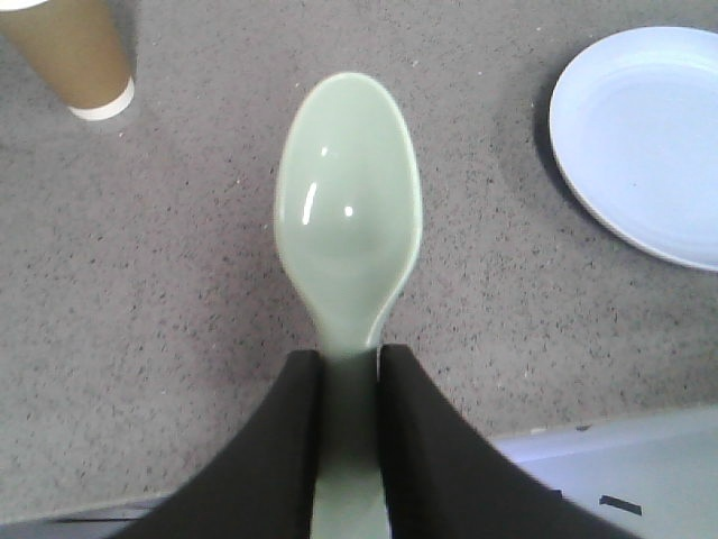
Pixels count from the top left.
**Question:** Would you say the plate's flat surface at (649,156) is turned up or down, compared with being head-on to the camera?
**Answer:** Up.

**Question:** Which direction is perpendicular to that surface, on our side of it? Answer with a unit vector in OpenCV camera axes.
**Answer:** [-0.01, -0.38, -0.93]

